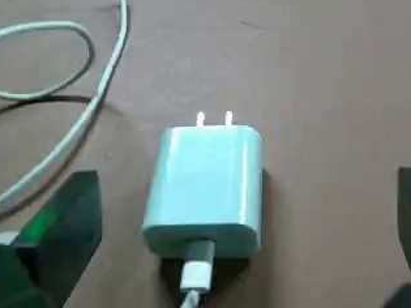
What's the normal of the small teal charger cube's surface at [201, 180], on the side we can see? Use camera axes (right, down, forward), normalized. x=-0.17, y=-0.54, z=-0.83
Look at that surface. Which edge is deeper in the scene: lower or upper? the upper edge
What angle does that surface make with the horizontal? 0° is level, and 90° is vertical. 1°
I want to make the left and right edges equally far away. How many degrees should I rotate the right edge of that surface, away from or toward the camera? turn it away from the camera by 12°
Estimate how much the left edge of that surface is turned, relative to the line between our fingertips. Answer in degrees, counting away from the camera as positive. 3
